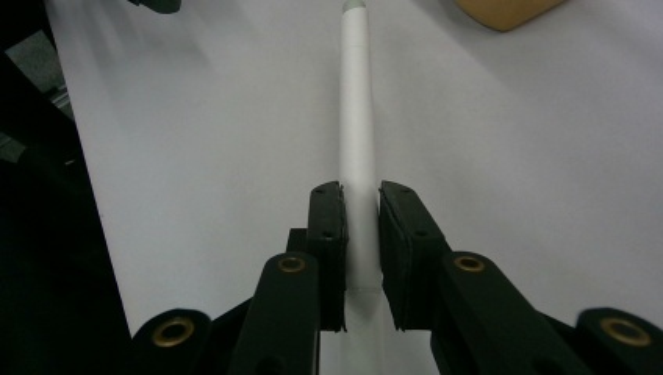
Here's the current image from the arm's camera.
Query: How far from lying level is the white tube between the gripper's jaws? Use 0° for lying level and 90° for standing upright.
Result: 0 degrees
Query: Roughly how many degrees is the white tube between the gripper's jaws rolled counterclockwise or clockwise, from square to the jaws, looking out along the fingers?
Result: 1 degree counterclockwise
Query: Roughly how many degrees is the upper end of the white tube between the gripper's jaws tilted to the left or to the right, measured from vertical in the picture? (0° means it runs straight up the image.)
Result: 2 degrees to the left
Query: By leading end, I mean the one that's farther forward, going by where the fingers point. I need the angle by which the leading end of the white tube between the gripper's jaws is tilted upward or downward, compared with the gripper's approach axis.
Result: 51 degrees upward
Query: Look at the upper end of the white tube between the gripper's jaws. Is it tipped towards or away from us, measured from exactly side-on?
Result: away from us
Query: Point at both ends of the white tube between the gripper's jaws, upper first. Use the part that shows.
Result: (352, 0) and (367, 374)
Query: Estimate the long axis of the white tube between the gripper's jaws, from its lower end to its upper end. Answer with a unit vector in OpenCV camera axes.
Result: [-0.01, -0.94, 0.35]
